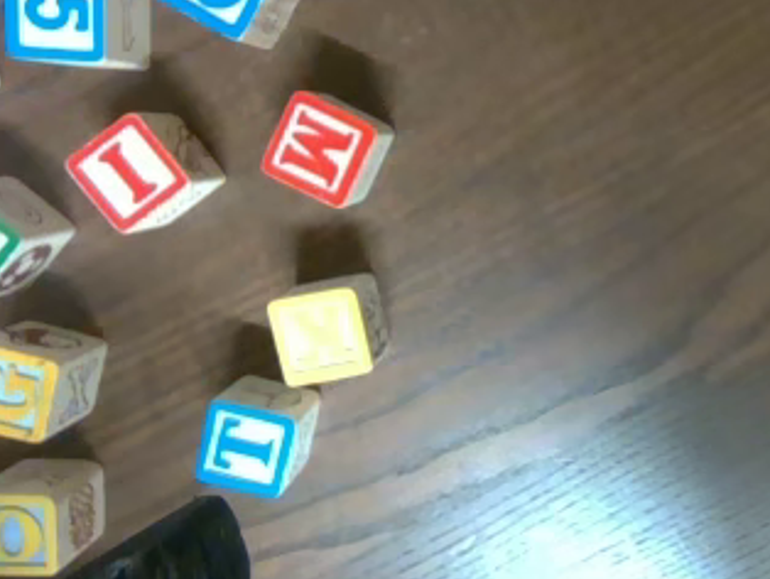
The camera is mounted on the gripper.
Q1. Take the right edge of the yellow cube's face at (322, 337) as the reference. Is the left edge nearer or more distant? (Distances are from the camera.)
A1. more distant

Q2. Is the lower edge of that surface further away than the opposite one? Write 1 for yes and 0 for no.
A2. 1

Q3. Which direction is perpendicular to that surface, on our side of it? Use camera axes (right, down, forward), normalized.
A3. x=-0.21, y=0.17, z=-0.96

